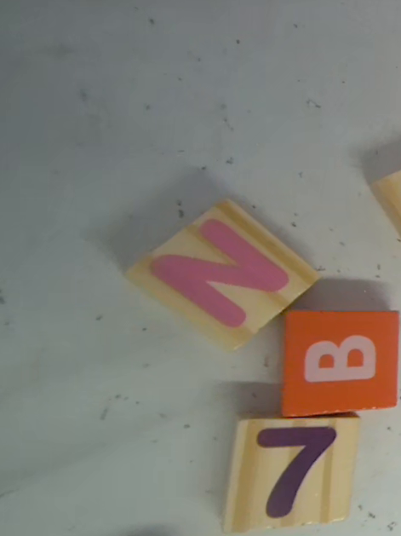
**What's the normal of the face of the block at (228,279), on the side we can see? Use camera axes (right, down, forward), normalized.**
(-0.03, -0.04, -1.00)

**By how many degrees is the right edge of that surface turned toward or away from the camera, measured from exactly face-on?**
0°

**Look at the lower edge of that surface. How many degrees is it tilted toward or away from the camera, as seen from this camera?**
2° toward the camera

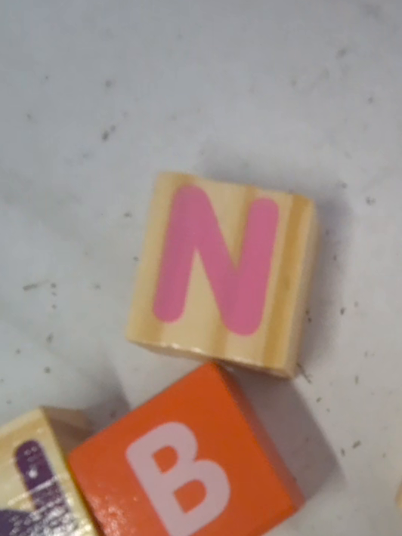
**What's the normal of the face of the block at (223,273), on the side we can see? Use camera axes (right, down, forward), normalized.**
(-0.32, -0.33, -0.89)

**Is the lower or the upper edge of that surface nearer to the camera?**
The lower edge

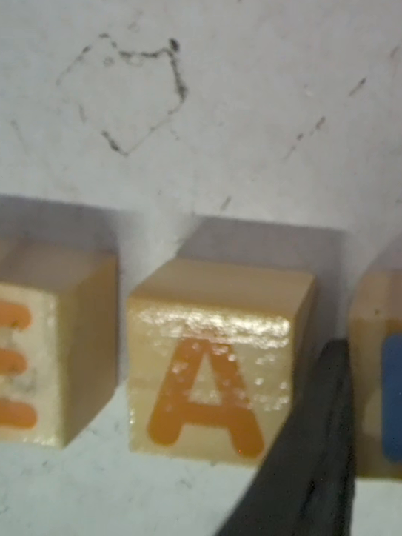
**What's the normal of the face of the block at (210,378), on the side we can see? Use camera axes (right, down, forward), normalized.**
(-0.43, 0.45, -0.78)

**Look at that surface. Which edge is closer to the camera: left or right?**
The right edge

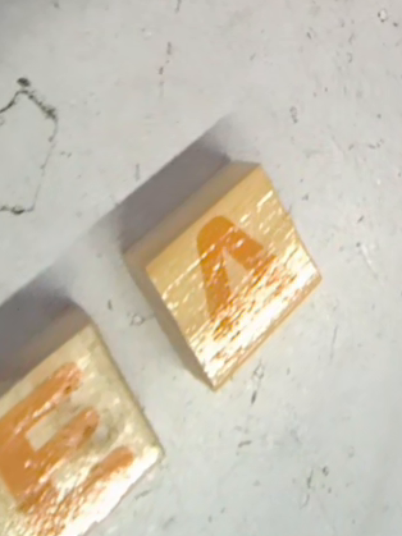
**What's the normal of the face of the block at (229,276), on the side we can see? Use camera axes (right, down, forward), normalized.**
(0.36, 0.20, -0.91)

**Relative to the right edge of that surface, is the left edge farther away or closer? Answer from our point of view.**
Closer

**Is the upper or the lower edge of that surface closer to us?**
The upper edge

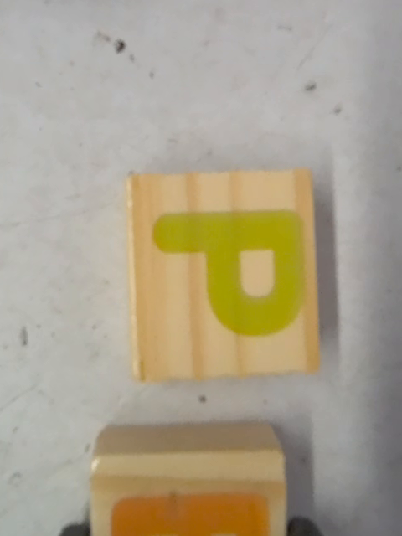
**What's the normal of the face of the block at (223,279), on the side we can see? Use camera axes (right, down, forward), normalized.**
(0.09, 0.03, -1.00)

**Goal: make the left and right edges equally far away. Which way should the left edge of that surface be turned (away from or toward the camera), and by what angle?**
Turn it 8° away from the camera

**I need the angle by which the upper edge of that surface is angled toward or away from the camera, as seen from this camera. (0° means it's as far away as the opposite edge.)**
3° toward the camera

